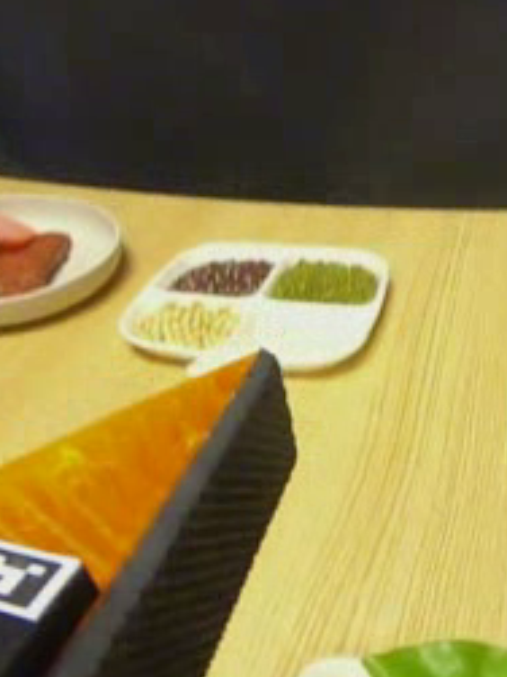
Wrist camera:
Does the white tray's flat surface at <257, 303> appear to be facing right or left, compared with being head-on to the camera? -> left
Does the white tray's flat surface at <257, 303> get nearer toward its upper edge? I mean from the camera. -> no
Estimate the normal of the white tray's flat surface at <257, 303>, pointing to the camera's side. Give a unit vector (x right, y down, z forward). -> (-0.14, -0.82, -0.56)
